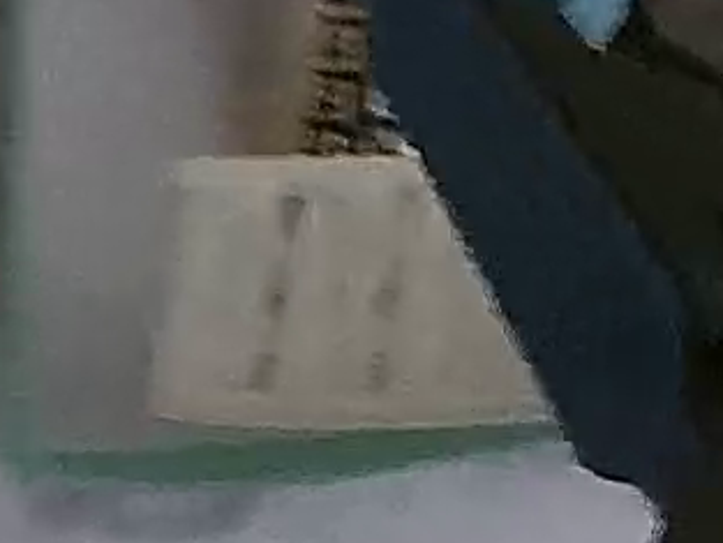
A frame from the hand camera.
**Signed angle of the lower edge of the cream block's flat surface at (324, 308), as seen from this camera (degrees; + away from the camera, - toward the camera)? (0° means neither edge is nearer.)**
8

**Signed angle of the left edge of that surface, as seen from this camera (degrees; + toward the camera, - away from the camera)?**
5

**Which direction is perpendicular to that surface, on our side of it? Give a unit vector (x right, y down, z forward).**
x=0.10, y=0.12, z=-0.99

